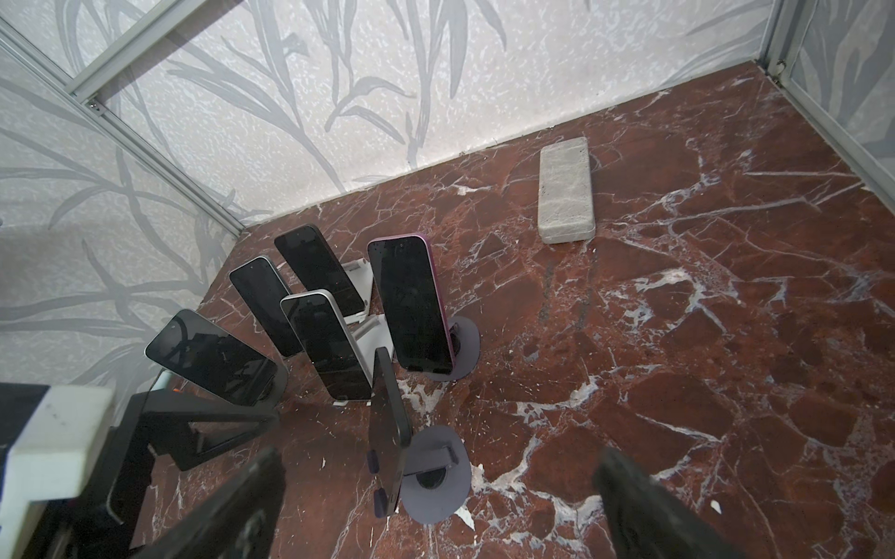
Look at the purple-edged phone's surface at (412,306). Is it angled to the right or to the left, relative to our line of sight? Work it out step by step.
Normal (right, down, forward): (-0.38, 0.38, -0.84)
Result: left

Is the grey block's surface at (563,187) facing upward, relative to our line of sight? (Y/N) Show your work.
Normal (right, down, forward): (-0.39, -0.56, -0.73)
Result: Y

